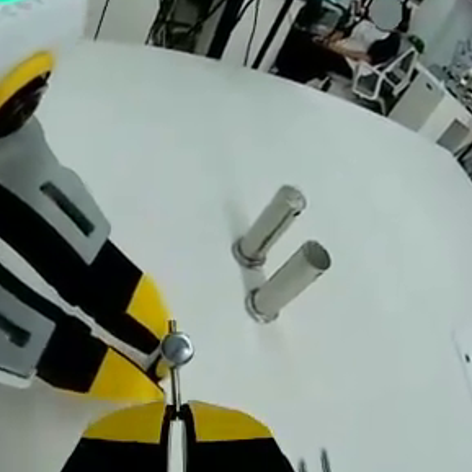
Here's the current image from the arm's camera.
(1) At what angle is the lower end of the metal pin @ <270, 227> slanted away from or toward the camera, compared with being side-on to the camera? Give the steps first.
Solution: Ends: lower <240, 263>; upper <299, 190>
Axis, upper to lower (right, down, forward): x=-0.44, y=0.59, z=0.68
Result: 39° away
